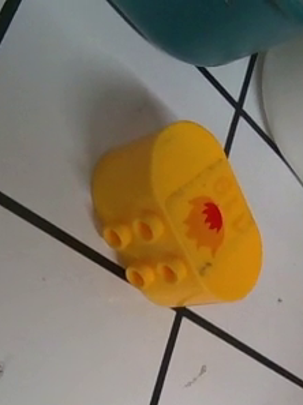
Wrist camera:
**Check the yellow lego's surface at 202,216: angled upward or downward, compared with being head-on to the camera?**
Upward.

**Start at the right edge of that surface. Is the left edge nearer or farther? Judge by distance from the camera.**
Nearer.

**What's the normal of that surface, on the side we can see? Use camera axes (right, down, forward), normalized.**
x=0.63, y=-0.19, z=-0.75

